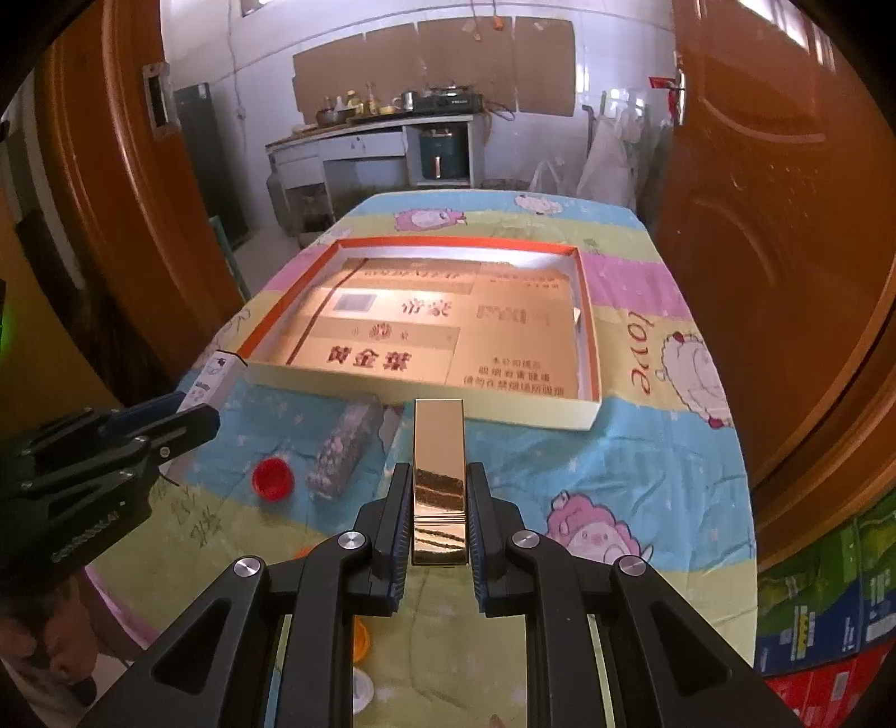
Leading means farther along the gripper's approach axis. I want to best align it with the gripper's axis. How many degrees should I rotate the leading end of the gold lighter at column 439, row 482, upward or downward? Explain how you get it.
Ends: upper column 439, row 399; lower column 439, row 565
Axis, lower to upper (right, down, forward): x=-0.02, y=-0.80, z=0.61
Fingers: x=-0.02, y=-0.20, z=0.98
Result: Turn it downward by 41°.
